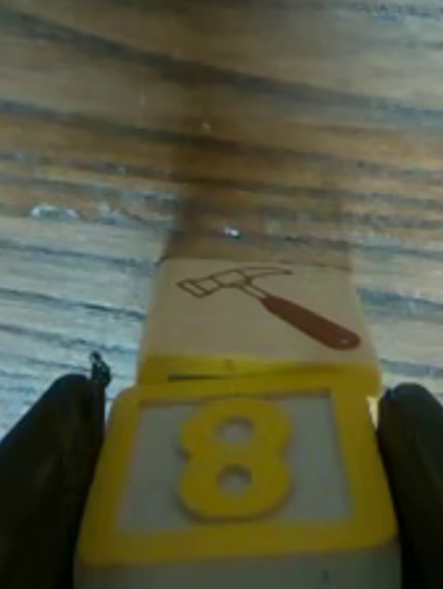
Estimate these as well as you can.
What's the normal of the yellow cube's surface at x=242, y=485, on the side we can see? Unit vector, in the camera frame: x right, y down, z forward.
x=-0.02, y=-0.82, z=-0.57
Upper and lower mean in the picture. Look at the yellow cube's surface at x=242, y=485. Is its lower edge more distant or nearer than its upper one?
Nearer
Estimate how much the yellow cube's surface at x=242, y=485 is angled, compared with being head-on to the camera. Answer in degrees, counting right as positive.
-1
